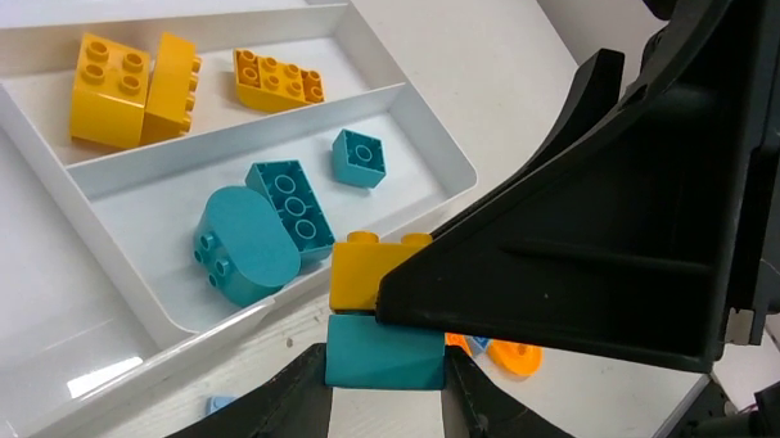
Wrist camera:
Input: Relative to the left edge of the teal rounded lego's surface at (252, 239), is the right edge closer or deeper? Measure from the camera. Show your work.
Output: Normal (right, down, forward): x=0.50, y=-0.51, z=-0.70
Result: Deeper.
